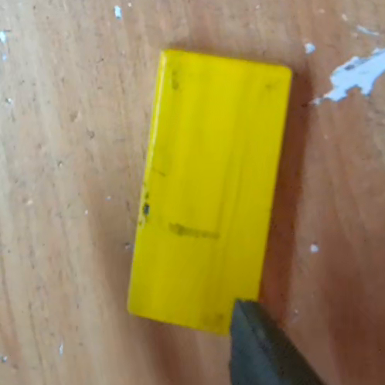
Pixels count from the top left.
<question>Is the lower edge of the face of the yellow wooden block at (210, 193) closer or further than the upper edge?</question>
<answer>further</answer>
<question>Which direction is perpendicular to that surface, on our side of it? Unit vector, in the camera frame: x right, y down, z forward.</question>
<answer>(0.07, 0.34, -0.94)</answer>
